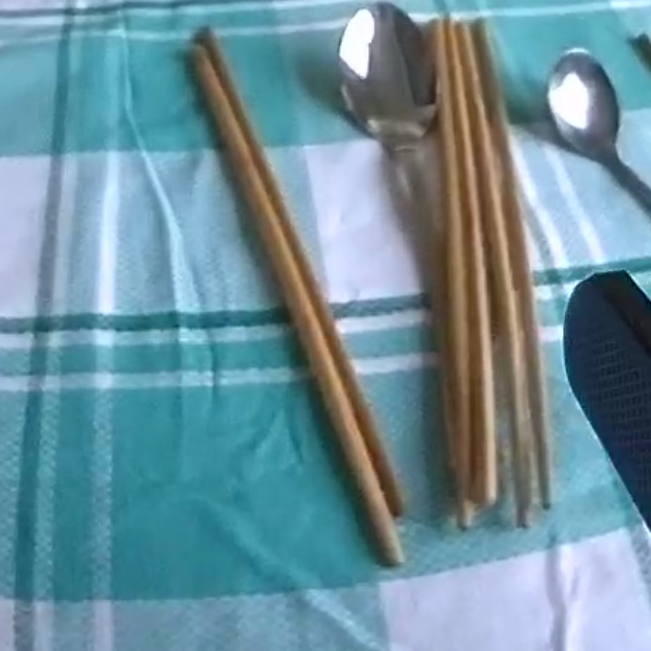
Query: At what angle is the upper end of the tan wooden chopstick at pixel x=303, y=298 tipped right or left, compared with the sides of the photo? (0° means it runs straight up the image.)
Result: 22 degrees left
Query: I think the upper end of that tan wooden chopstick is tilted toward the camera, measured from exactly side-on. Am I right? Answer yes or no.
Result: no
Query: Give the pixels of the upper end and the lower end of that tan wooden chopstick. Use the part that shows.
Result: x=198, y=33 and x=406, y=561
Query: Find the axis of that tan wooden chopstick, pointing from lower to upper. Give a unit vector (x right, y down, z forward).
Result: (-0.33, -0.81, 0.48)
